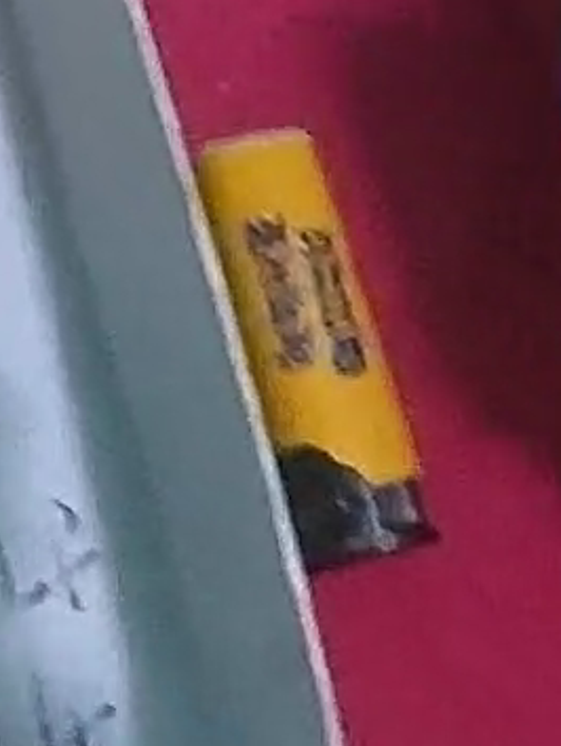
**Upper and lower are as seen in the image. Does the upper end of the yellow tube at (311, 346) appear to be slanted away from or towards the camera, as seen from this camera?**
Away

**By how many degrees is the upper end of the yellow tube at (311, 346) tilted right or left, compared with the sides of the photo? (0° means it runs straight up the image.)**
Left by 16°

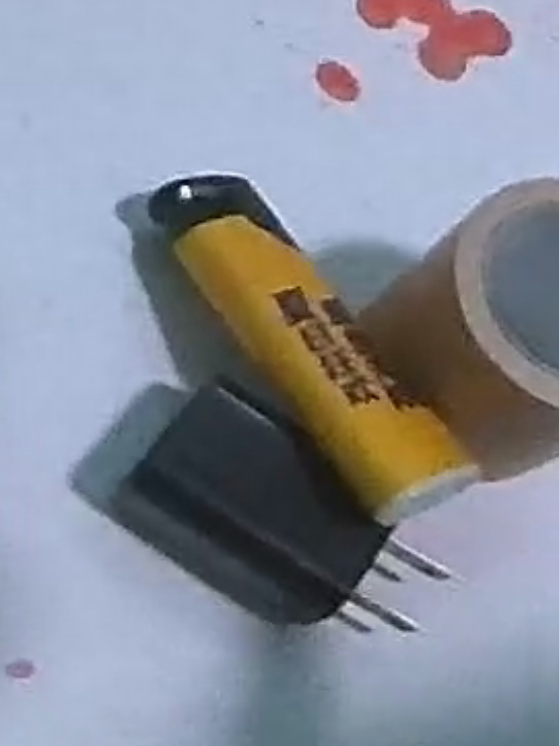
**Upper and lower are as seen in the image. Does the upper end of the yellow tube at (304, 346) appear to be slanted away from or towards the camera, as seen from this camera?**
Away

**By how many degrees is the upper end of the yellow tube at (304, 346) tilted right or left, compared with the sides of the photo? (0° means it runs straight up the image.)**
Left by 37°

